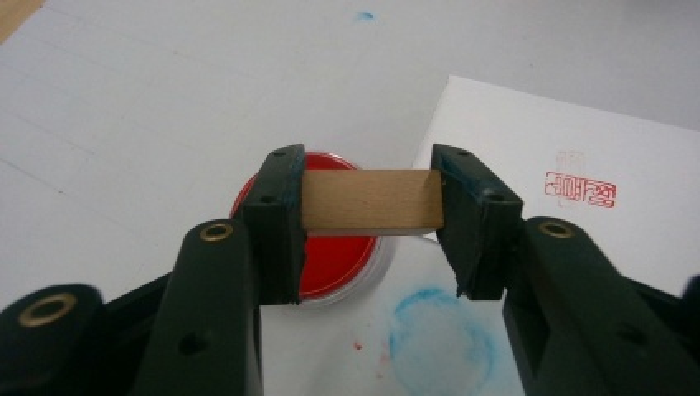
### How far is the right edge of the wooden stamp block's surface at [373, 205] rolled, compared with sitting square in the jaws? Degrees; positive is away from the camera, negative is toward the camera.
2

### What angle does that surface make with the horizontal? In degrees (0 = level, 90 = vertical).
13°.

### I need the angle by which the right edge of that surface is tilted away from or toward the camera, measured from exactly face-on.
Away by 6°.

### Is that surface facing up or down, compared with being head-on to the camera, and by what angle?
Up by 14°.

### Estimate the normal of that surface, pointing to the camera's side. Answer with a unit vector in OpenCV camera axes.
[0.04, -0.25, -0.97]

